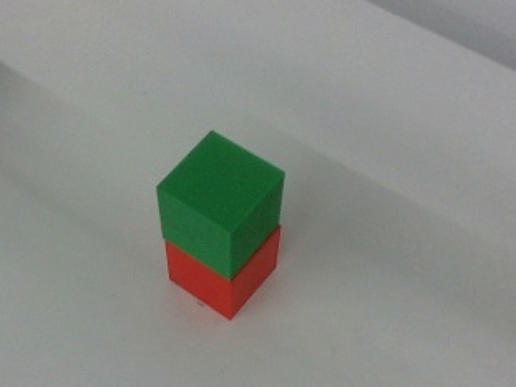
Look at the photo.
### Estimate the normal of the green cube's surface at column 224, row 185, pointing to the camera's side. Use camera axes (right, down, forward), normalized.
x=0.09, y=-0.42, z=-0.90

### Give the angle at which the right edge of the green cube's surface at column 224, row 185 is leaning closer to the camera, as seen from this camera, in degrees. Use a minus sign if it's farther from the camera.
-3

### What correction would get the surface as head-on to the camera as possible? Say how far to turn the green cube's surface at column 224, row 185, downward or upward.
turn it 25° downward

